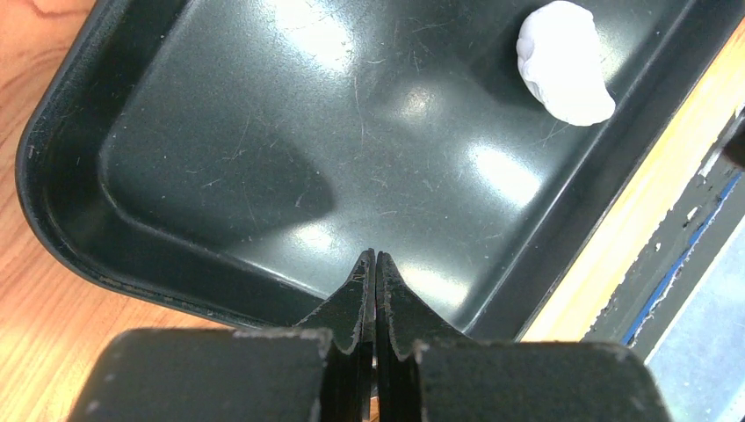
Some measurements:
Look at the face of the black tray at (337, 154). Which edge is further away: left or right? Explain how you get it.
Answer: Normal (right, down, forward): [0.42, 0.33, -0.85]
Result: the right edge
